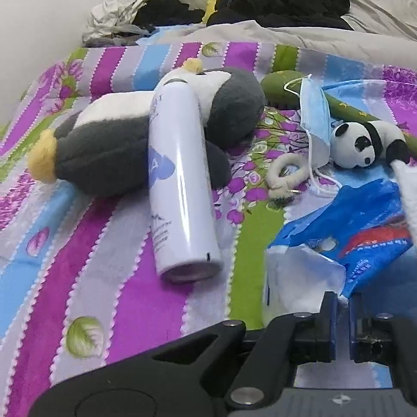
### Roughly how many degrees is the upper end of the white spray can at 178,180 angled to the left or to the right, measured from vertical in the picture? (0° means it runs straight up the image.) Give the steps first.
Ends: upper 177,79; lower 190,281
Result: 4° to the left

